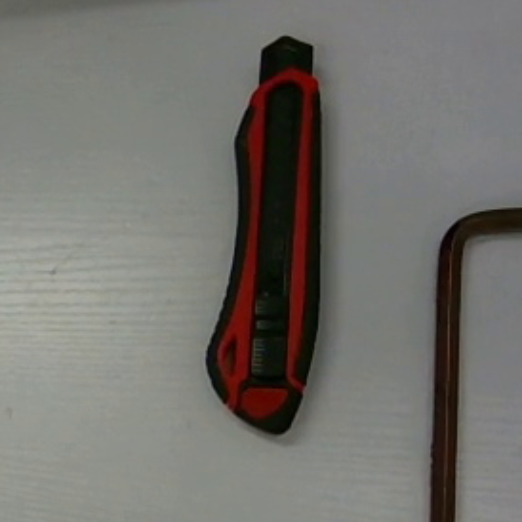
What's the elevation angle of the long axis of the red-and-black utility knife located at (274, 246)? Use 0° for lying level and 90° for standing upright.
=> 1 degree
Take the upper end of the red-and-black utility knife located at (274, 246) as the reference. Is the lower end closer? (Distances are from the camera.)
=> yes
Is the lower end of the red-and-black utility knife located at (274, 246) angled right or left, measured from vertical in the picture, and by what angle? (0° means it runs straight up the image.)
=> 4 degrees left
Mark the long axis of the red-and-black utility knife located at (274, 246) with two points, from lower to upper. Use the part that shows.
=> (261, 432) and (287, 37)
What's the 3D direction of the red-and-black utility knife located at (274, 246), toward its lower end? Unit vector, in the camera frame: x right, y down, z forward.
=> [-0.02, 0.95, -0.32]
